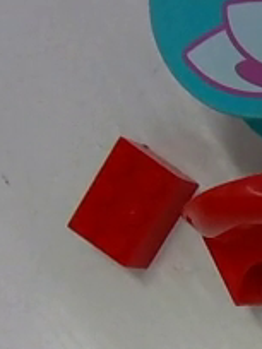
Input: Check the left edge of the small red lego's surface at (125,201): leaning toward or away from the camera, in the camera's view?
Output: away
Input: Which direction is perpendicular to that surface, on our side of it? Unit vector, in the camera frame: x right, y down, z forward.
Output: (-0.45, -0.13, -0.88)
